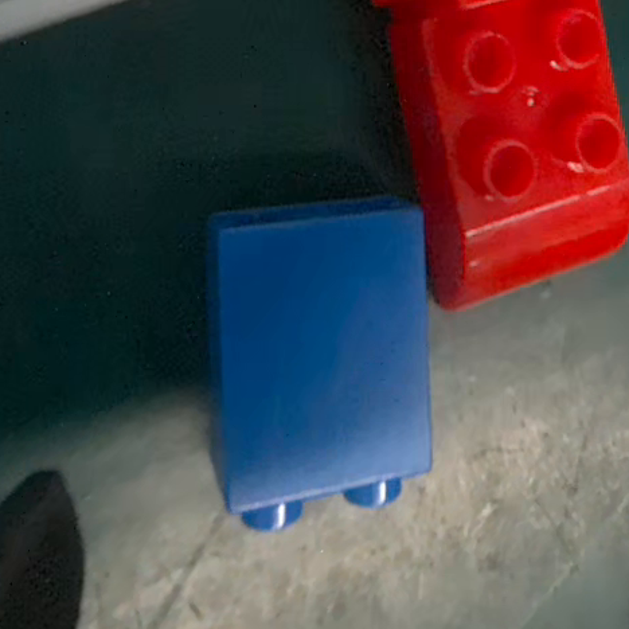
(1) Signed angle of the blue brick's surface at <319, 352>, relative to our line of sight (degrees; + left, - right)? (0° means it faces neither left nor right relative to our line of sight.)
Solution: -14
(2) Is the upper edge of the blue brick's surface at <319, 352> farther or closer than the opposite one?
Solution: closer
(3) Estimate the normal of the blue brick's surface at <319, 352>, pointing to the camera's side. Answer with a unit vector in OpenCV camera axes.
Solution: (0.23, 0.28, -0.93)
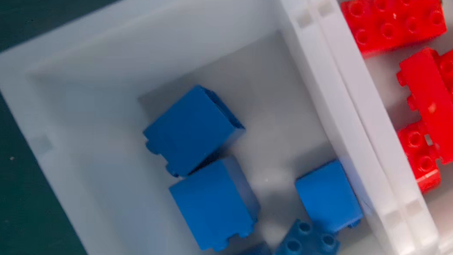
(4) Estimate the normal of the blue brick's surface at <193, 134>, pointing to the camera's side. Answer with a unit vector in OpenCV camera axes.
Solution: (-0.27, 0.04, -0.96)
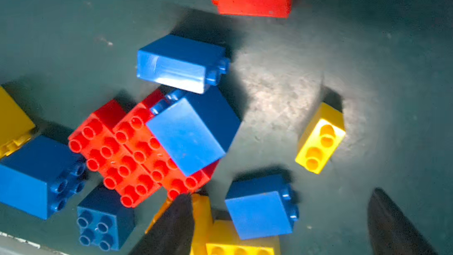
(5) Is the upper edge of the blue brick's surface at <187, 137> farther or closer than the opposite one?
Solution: closer
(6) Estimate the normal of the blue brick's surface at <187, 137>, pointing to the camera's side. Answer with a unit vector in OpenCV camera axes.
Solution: (-0.30, 0.50, -0.81)
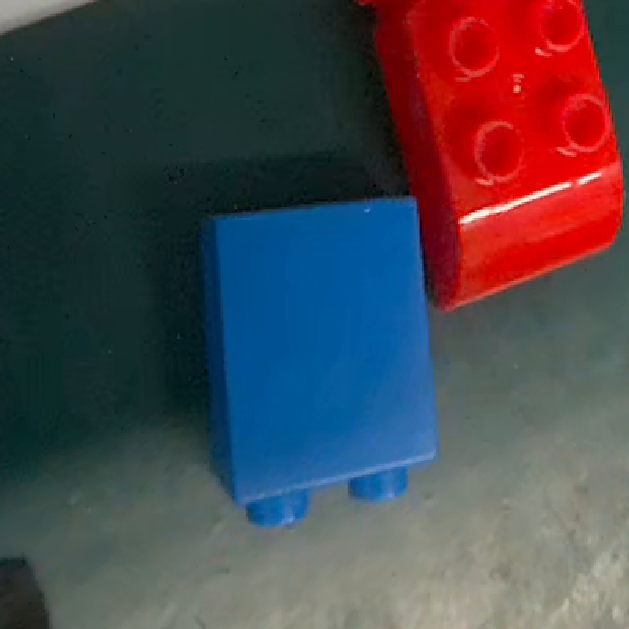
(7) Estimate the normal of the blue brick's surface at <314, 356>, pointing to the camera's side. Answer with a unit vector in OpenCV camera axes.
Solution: (0.24, 0.13, -0.96)
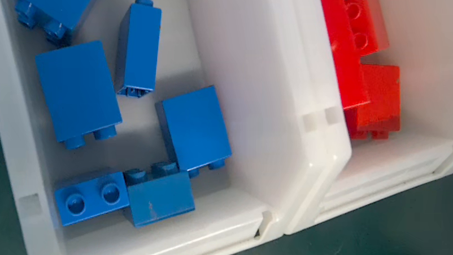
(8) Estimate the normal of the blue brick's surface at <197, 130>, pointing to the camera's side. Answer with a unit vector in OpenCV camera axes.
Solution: (0.42, -0.03, -0.91)
